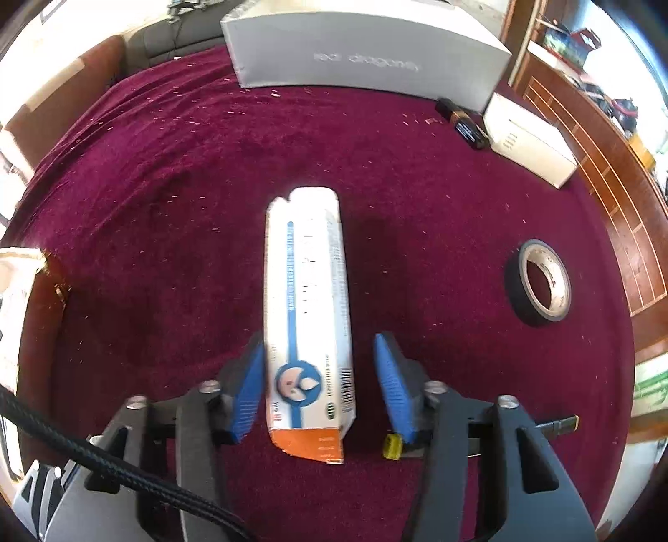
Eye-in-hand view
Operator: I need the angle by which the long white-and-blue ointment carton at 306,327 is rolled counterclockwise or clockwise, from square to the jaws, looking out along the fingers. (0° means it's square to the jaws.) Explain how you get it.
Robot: Ends: upper 305,186; lower 310,465
Axis, lower to upper (right, down, forward): [-0.05, -0.92, 0.38]
Fingers: [-0.05, -0.24, 0.97]
Result: 2° counterclockwise
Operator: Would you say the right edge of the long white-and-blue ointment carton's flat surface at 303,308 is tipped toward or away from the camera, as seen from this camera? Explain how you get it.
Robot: Normal (right, down, forward): [-0.09, -0.39, -0.92]
Result: toward the camera
